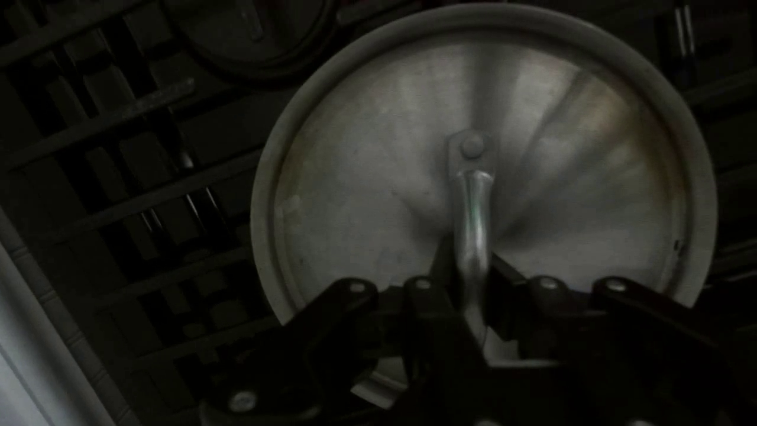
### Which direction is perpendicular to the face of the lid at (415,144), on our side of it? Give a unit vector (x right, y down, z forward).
x=-0.20, y=0.09, z=-0.98

